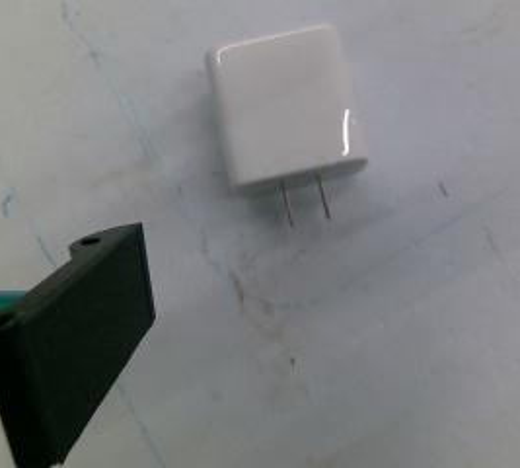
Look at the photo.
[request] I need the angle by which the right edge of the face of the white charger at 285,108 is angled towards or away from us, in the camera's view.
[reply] 3° towards
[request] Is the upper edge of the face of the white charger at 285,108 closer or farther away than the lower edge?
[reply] farther away
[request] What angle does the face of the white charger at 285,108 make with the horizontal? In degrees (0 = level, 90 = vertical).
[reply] 2°
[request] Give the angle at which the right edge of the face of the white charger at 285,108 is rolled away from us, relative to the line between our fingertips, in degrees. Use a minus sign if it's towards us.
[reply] 1
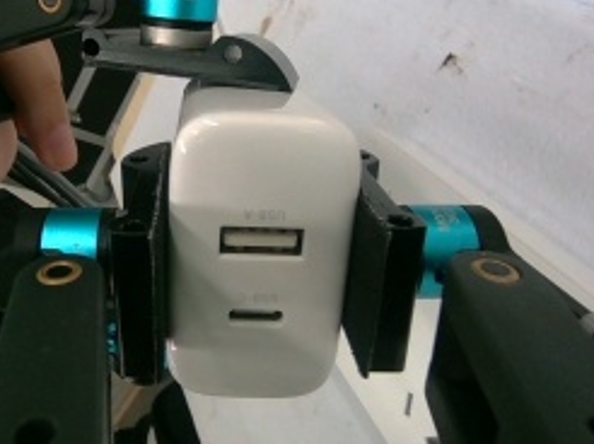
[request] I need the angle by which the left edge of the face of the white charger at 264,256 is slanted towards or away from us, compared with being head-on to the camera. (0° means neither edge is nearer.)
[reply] 7° towards
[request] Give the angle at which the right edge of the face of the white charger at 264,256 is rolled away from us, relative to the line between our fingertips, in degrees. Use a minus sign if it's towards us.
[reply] -1
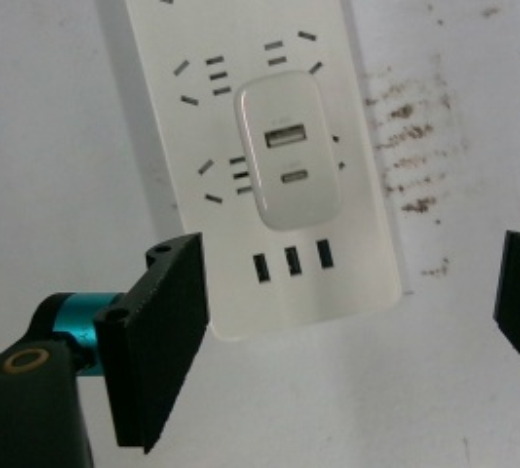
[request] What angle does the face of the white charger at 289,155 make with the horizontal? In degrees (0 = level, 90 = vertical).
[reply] 2°
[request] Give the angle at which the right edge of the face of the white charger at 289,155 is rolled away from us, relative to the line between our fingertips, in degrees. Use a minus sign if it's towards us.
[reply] 0
